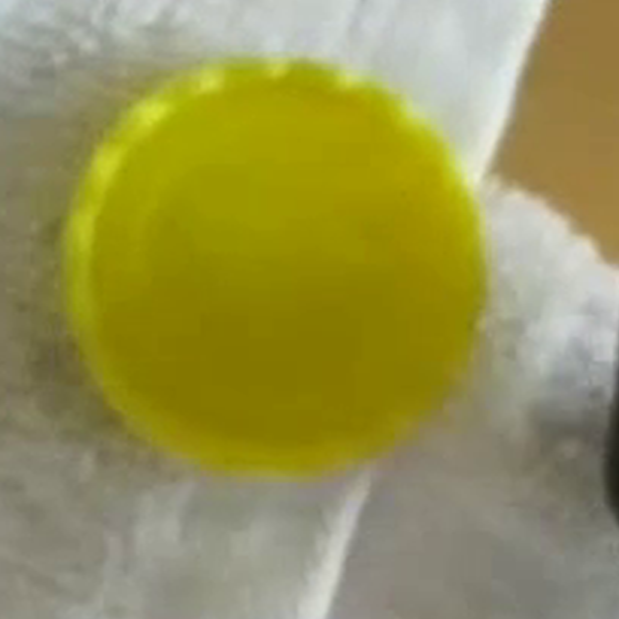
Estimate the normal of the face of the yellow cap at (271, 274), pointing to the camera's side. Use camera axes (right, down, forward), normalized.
x=0.21, y=0.09, z=-0.97

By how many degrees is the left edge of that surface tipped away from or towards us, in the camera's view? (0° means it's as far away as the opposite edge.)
11 degrees towards.

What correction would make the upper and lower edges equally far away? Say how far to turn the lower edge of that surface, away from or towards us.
Turn it 4 degrees towards us.

